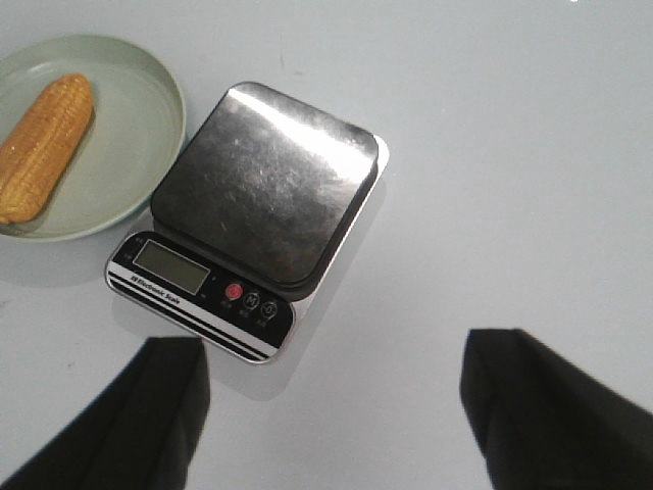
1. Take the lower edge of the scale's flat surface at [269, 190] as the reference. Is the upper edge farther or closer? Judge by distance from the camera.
farther
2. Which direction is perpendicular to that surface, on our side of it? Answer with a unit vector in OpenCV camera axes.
[0.01, -0.36, -0.93]
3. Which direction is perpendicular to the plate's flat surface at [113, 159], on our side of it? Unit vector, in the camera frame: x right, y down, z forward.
[-0.01, -0.37, -0.93]
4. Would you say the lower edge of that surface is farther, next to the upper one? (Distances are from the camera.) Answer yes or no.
no
